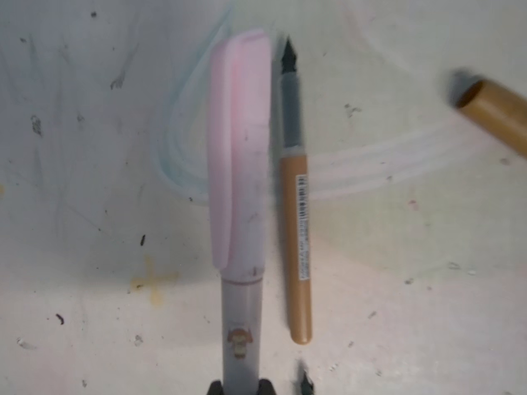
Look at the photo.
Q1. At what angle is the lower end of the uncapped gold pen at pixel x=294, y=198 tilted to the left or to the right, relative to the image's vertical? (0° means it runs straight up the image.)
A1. right by 2 degrees

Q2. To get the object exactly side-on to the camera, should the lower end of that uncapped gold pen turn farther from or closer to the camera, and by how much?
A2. turn it closer to the camera by 3 degrees

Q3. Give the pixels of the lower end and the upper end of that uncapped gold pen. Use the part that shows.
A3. x=300, y=344 and x=287, y=38

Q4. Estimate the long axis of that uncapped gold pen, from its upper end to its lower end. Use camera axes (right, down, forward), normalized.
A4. (0.06, 1.00, 0.04)

